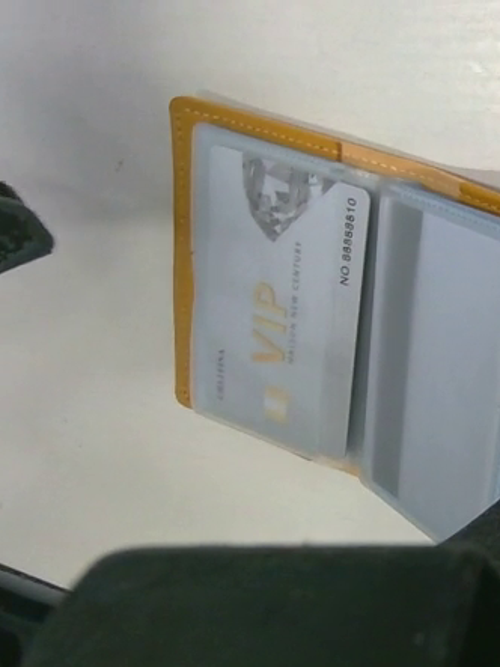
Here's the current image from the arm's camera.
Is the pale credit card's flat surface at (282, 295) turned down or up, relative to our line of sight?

Down

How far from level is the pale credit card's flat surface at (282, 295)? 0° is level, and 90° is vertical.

4 degrees

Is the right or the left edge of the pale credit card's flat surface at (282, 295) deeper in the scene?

Left

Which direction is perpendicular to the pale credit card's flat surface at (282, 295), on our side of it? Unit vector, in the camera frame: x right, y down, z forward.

x=-0.77, y=0.22, z=-0.60

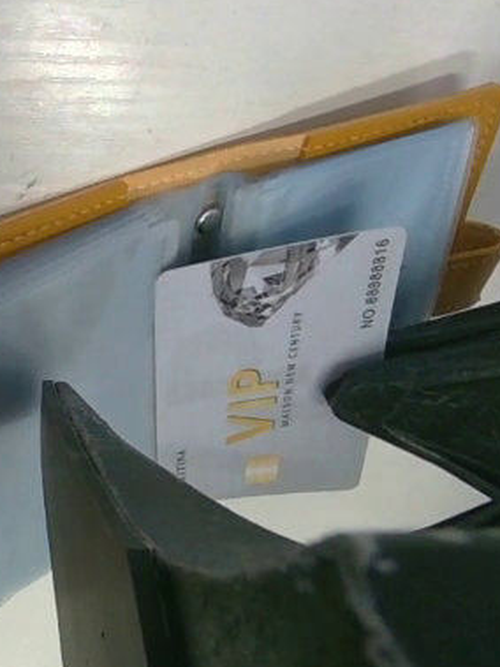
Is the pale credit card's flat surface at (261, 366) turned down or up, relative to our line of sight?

Down

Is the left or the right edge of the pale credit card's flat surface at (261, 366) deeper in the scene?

Right

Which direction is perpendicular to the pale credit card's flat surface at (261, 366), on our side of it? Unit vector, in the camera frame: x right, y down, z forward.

x=0.38, y=0.59, z=-0.72

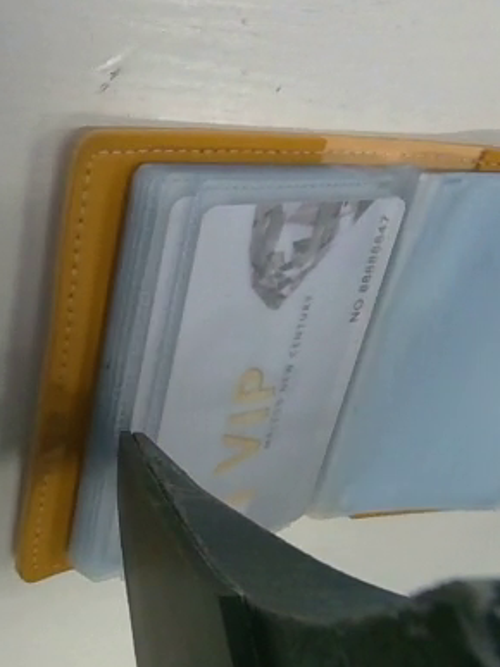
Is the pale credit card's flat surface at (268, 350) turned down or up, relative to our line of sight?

Down

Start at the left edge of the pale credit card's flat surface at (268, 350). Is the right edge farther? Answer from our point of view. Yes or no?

Yes

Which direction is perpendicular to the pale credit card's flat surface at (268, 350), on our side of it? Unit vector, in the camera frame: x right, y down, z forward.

x=0.57, y=0.43, z=-0.70

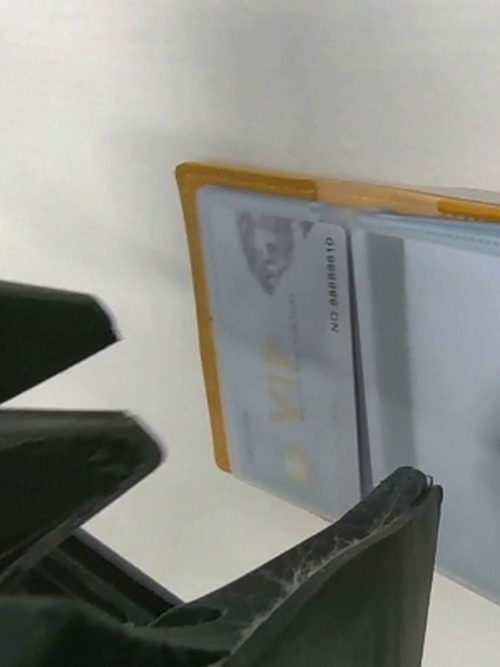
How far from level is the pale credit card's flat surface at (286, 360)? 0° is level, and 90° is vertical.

2 degrees

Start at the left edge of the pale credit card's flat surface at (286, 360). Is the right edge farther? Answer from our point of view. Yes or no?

No

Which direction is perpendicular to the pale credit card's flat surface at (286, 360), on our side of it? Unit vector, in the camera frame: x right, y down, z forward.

x=-0.80, y=0.26, z=-0.54

